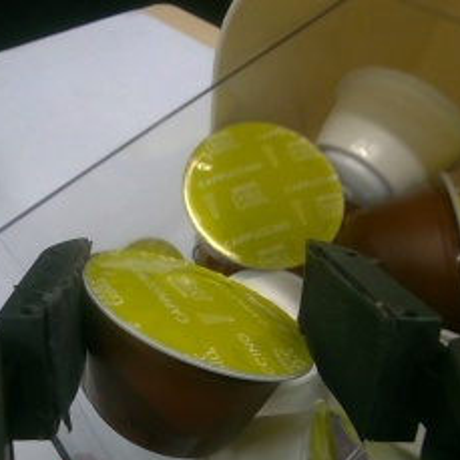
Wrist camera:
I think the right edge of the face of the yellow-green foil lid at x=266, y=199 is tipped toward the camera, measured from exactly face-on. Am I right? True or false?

False.

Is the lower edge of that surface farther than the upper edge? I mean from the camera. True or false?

False.

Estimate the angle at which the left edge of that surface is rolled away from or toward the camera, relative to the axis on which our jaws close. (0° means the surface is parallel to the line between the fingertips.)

1 degree toward the camera.

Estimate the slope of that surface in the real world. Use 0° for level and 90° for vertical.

22 degrees.

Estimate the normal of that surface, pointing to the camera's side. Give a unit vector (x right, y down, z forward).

(0.18, -0.32, -0.93)

